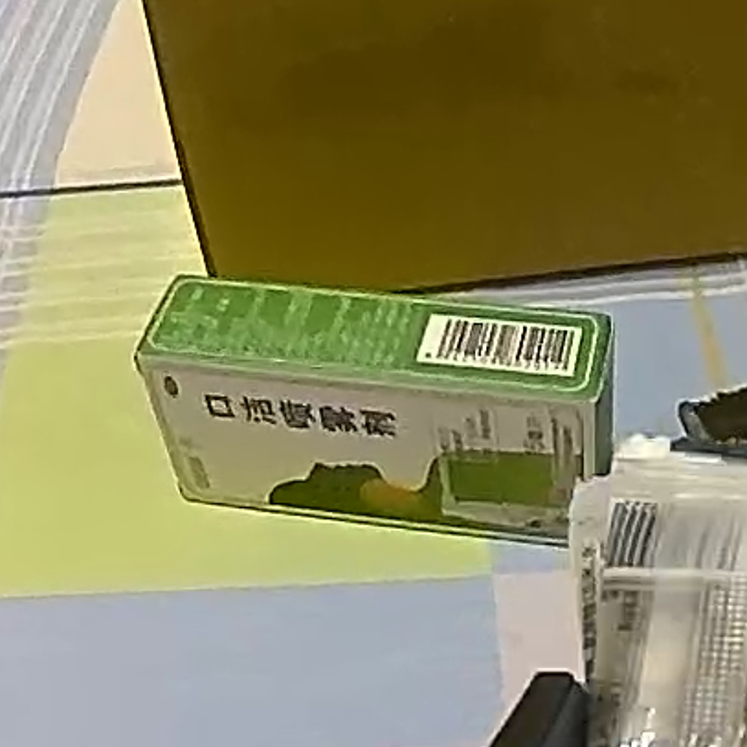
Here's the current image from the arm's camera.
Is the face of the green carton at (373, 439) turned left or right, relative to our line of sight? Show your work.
Normal (right, down, forward): x=-0.24, y=0.69, z=-0.68
Result: left
